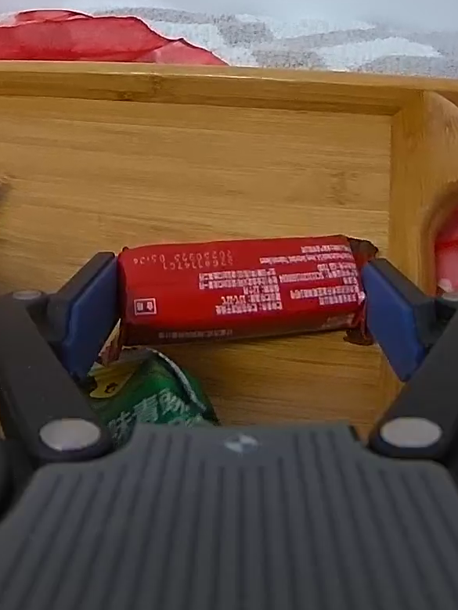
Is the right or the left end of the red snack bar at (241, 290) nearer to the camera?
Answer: the left end
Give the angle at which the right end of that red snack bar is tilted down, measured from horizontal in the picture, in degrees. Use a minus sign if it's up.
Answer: -3
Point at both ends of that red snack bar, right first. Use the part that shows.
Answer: (362, 281) and (120, 294)
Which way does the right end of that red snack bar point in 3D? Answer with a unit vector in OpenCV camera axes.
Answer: (0.99, -0.06, 0.15)
